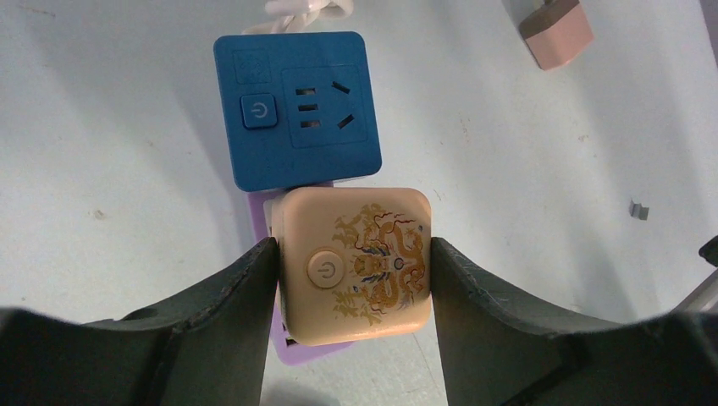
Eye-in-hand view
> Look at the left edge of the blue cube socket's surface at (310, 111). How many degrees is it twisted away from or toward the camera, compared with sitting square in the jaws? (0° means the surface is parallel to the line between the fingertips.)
toward by 16°
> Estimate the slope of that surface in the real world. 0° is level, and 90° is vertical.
4°
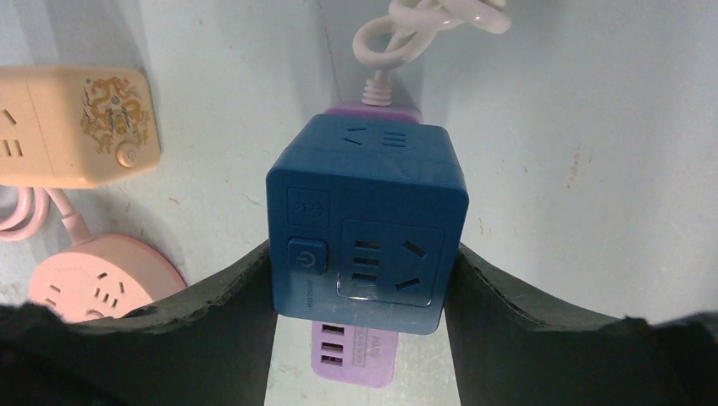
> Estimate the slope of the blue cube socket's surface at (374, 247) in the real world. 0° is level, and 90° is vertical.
5°
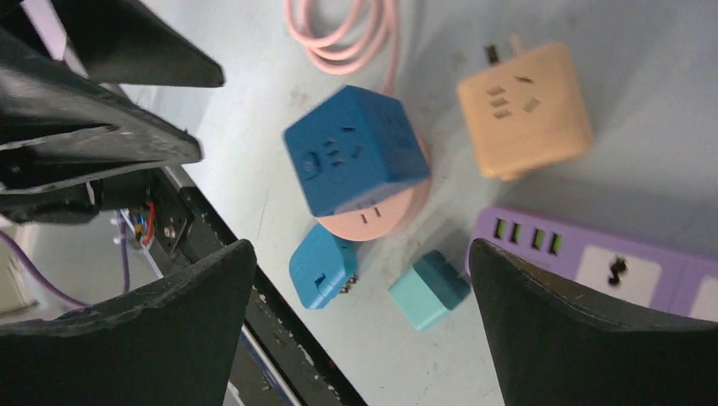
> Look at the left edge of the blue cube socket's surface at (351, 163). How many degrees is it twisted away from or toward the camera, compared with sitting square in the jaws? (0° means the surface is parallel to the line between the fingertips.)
away by 32°
